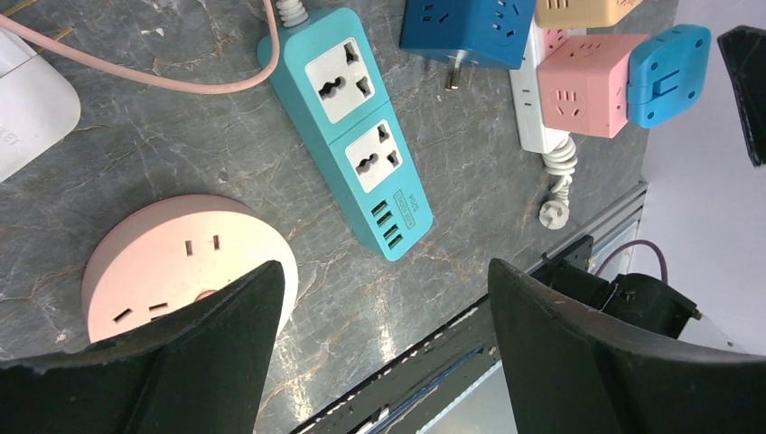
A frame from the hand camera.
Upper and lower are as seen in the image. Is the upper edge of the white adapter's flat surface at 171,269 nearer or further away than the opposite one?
Nearer
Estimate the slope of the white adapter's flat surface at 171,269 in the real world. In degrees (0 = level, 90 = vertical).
1°
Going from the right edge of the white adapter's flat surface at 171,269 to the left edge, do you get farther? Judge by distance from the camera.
No
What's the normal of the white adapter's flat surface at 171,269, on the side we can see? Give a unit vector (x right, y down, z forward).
(0.62, 0.31, -0.72)
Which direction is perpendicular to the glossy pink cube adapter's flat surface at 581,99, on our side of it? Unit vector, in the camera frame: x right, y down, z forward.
(-0.72, 0.61, -0.33)
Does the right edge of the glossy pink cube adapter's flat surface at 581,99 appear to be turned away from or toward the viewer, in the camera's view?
Toward
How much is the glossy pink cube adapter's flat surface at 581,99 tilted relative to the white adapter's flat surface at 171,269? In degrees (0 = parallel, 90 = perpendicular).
89°
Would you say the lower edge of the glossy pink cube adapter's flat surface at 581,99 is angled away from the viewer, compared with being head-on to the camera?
Yes
